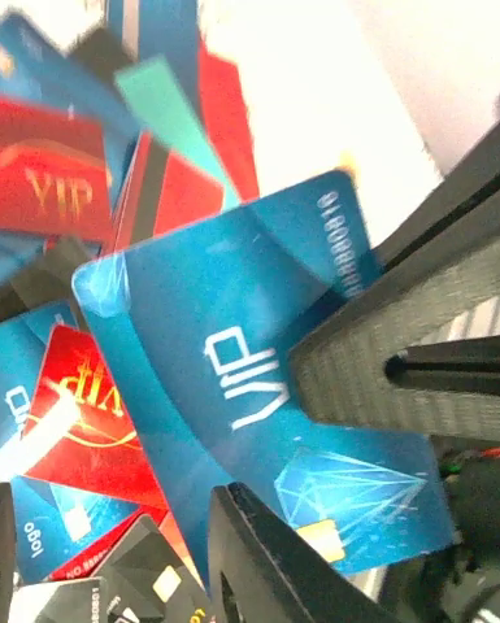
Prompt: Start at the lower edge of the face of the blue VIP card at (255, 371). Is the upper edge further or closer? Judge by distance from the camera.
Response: closer

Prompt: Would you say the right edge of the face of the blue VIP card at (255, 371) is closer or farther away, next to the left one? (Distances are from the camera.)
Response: farther away

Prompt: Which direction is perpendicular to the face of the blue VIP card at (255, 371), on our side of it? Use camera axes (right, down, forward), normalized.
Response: x=0.21, y=0.27, z=-0.94

